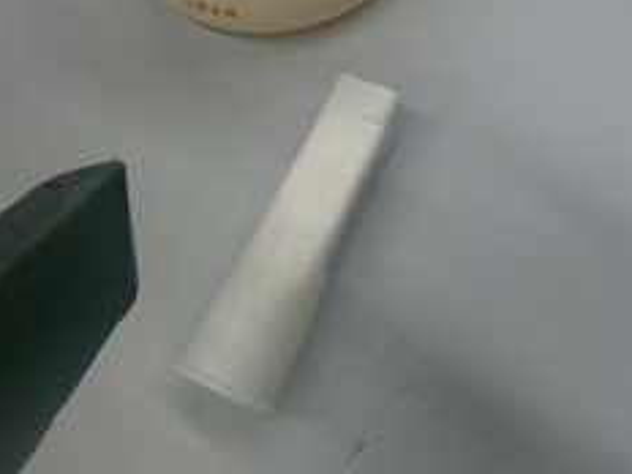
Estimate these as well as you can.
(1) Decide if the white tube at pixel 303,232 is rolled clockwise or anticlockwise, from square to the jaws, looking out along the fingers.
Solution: clockwise
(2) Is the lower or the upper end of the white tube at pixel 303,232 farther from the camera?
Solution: upper
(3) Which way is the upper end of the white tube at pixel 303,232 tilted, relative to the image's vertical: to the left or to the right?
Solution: right
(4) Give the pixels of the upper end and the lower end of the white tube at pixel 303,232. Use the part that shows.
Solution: 374,81 and 225,396
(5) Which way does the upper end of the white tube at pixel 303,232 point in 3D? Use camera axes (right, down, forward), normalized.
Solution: (0.41, -0.88, 0.26)
